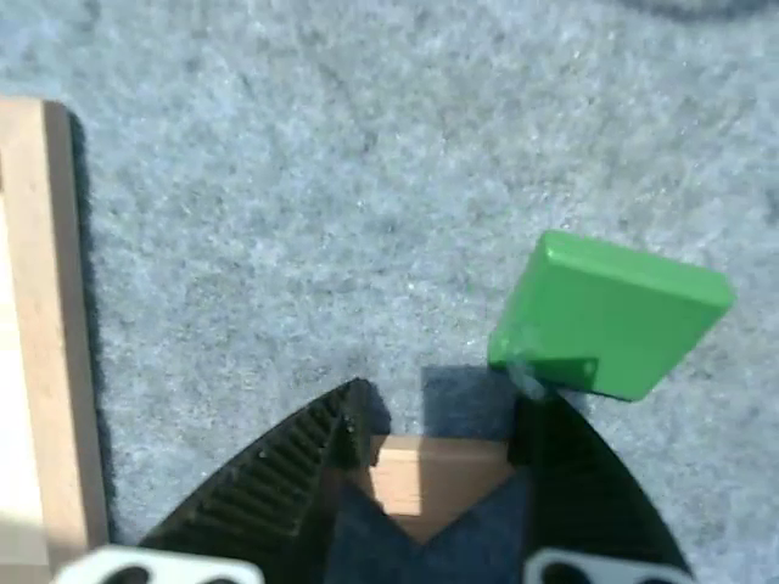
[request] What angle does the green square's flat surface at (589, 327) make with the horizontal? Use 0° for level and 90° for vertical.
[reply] 24 degrees
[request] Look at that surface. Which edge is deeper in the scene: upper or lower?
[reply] lower
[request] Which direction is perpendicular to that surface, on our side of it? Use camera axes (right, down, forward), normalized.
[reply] (-0.15, 0.56, -0.81)
